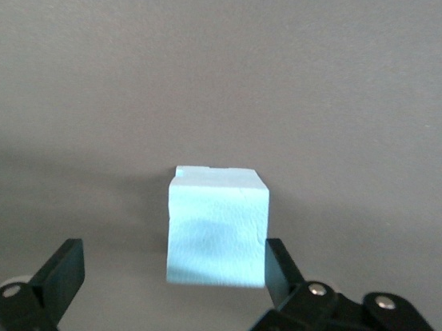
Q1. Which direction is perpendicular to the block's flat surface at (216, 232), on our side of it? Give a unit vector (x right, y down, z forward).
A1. x=0.07, y=0.14, z=-0.99

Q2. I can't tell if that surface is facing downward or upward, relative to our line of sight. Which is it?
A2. downward

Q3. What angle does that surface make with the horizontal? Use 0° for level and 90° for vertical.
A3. 3 degrees

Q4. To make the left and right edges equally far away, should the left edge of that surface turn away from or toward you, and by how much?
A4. turn it 3 degrees away from me

